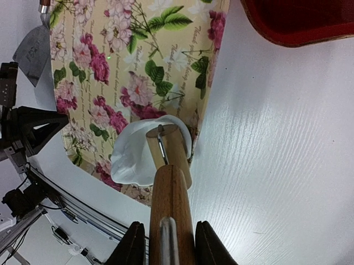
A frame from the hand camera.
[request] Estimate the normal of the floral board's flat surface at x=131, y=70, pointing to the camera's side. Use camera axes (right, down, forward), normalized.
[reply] (-0.37, 0.46, -0.81)
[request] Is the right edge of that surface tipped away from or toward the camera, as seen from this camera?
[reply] Toward.
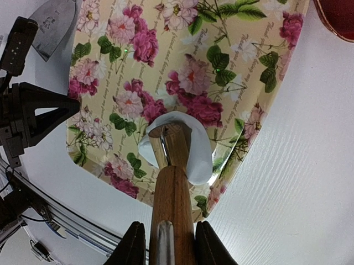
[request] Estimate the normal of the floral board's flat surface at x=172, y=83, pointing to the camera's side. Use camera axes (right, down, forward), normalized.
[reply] (-0.29, 0.36, -0.89)
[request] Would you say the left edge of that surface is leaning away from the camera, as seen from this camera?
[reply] Yes.
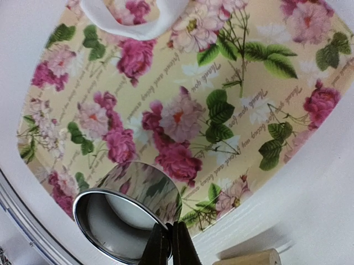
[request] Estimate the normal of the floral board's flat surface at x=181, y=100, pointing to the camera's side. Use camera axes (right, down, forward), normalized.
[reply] (-0.24, 0.23, -0.94)
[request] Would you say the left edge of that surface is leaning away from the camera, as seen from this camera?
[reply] Yes.
